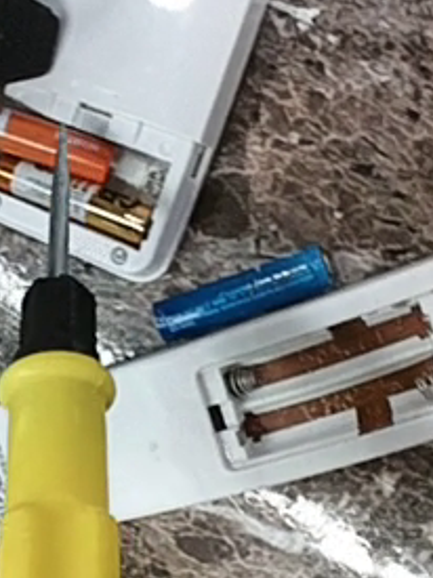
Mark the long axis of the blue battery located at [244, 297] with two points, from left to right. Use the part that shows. [156, 325] and [331, 267]
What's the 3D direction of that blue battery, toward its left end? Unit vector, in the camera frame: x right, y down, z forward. x=-0.92, y=0.31, z=0.23
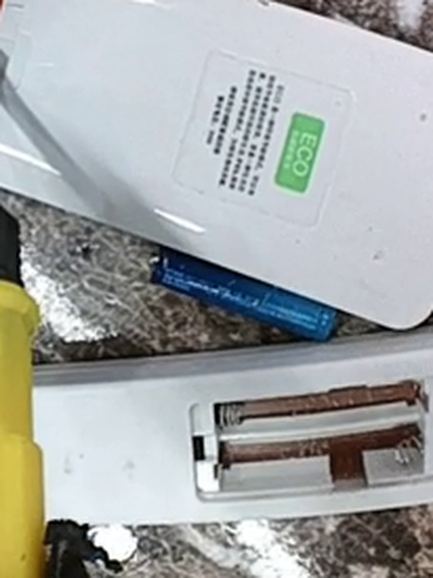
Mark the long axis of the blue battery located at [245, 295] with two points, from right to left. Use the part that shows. [333, 329] and [156, 262]
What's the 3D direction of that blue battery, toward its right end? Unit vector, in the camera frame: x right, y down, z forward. x=0.94, y=0.35, z=0.01
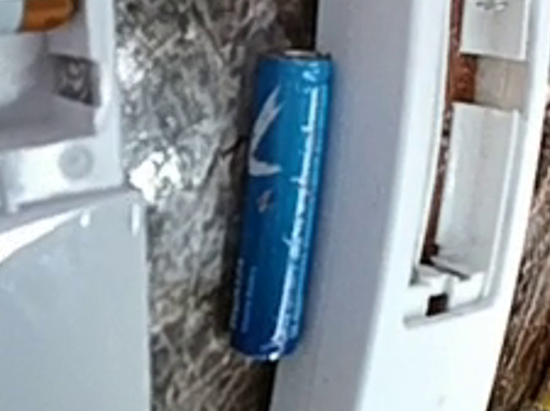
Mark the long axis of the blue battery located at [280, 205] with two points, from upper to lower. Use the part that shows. [296, 51] and [258, 359]
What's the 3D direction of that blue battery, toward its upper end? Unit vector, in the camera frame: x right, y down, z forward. x=0.12, y=-0.97, z=-0.22
